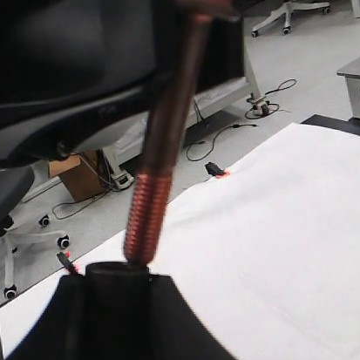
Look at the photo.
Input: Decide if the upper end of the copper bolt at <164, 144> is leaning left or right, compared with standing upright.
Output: Right
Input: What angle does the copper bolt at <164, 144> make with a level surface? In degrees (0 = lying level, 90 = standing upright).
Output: 54°
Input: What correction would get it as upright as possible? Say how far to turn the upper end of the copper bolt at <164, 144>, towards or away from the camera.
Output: 0°
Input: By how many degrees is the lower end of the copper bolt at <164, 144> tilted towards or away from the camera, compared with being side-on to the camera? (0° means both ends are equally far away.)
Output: Away from the camera by 19°
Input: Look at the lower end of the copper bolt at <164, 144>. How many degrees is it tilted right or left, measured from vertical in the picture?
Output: Left by 15°
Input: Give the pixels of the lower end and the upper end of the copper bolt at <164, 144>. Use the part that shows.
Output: <134, 263> and <199, 13>
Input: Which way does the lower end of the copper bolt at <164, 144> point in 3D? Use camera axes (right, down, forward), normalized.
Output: (-0.25, 0.90, 0.37)
